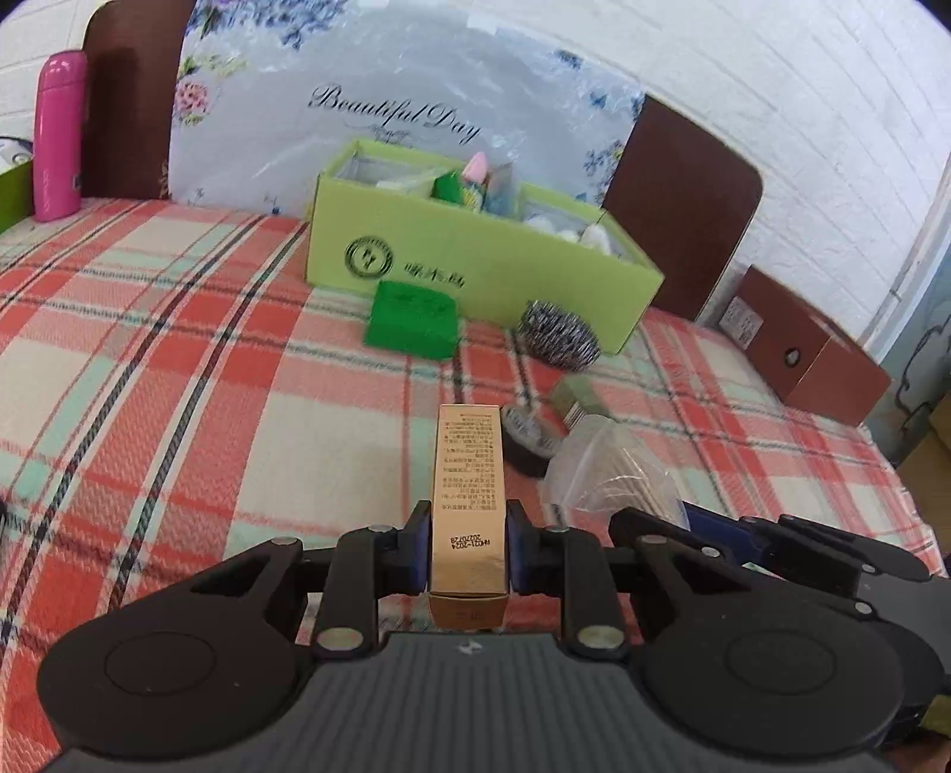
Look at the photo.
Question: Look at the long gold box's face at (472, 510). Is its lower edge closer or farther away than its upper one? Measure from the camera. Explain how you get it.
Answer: Normal (right, down, forward): x=0.00, y=-0.80, z=-0.61
Result: closer

